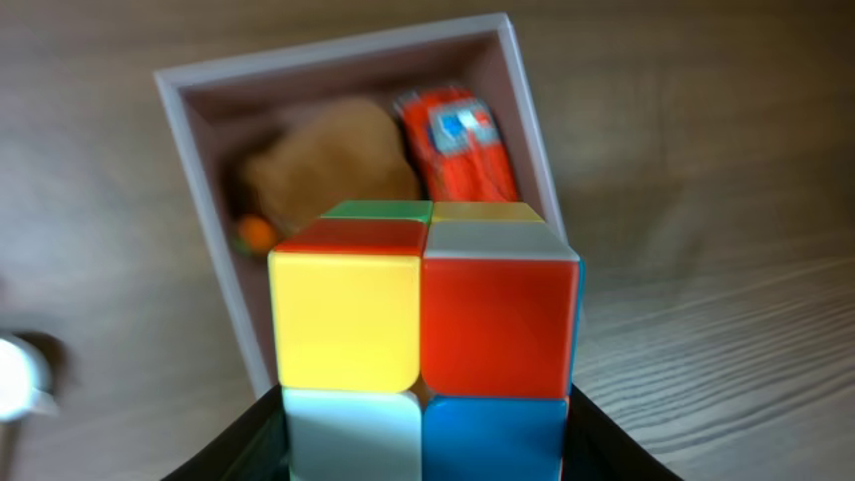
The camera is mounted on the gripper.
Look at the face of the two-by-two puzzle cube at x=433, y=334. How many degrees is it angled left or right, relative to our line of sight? 2 degrees left
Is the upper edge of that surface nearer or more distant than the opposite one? Nearer
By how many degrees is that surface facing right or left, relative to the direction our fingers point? 2 degrees left
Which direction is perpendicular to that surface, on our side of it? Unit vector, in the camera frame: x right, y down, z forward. (-0.04, 0.22, -0.97)
